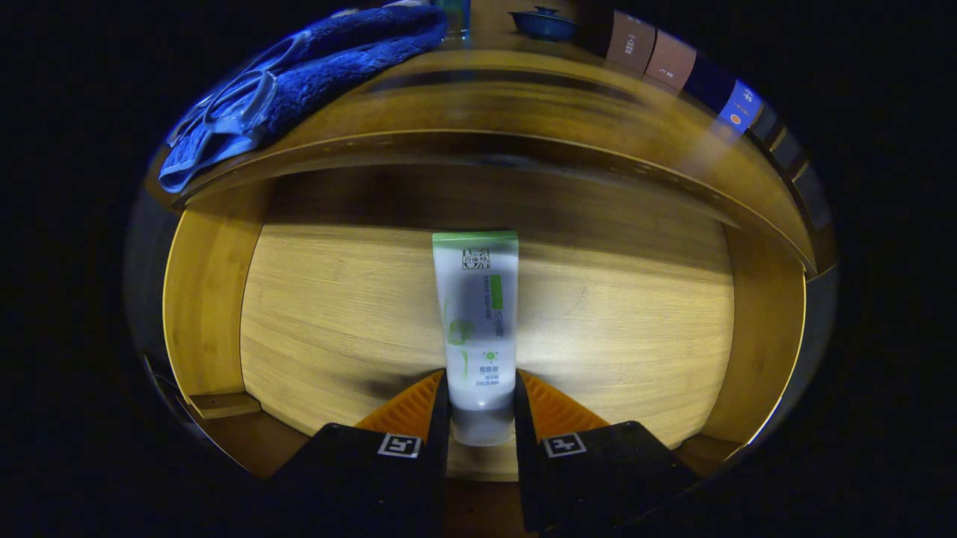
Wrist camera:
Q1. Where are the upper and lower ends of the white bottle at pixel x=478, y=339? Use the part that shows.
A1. x=473, y=231 and x=485, y=445

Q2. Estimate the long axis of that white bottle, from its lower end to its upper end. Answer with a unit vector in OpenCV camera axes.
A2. (-0.04, -0.99, 0.12)

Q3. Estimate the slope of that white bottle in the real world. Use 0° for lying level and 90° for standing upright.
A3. 5 degrees

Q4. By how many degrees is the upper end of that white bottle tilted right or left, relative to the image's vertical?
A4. 3 degrees left

